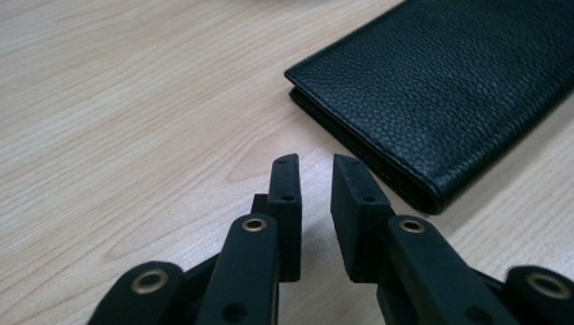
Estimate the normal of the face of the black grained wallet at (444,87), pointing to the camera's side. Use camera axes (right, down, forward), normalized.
x=-0.13, y=-0.55, z=-0.83
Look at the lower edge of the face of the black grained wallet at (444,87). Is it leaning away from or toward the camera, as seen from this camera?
Toward.
